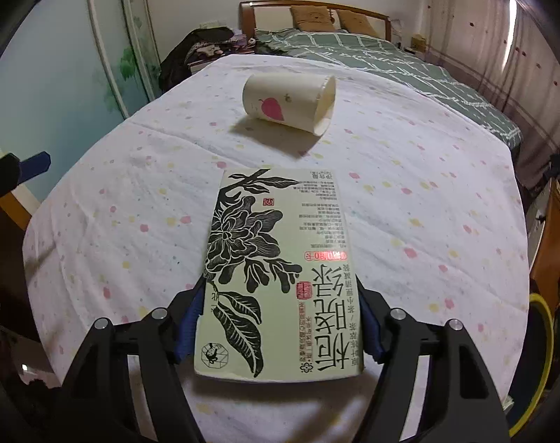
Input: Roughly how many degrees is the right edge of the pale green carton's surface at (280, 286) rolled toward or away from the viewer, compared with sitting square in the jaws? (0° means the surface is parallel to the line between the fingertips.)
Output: 1 degree toward
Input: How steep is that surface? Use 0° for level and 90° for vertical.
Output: 1 degree
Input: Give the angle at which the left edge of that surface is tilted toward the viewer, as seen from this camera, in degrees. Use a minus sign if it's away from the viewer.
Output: 0
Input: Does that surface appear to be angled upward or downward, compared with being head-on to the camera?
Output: Up
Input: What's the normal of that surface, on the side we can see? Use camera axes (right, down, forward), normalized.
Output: x=-0.01, y=-0.57, z=-0.82
